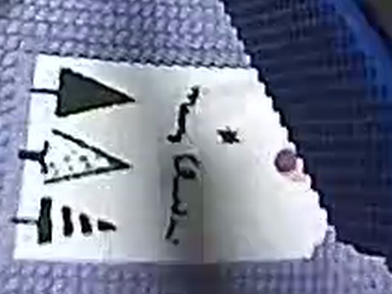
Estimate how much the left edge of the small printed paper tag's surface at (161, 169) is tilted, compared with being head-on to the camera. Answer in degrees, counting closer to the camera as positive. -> 23
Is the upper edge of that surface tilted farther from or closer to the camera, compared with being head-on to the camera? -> Farther from the camera.
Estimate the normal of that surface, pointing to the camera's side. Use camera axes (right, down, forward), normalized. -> [0.40, -0.18, -0.90]
